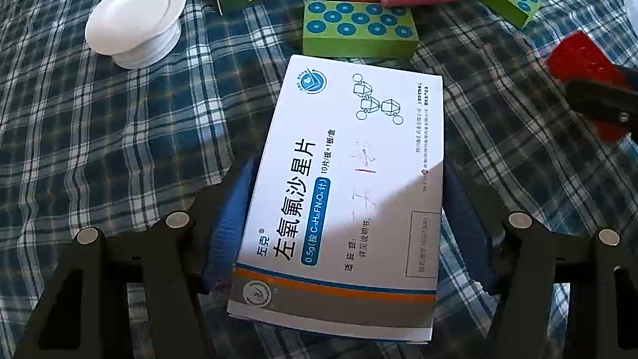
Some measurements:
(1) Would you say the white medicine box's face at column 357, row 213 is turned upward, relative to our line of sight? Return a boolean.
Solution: true
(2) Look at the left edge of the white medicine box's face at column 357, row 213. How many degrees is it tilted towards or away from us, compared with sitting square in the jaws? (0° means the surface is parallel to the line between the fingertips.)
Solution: towards by 2 degrees
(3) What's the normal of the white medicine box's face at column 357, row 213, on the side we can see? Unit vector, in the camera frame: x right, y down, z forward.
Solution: [-0.03, -0.32, -0.95]
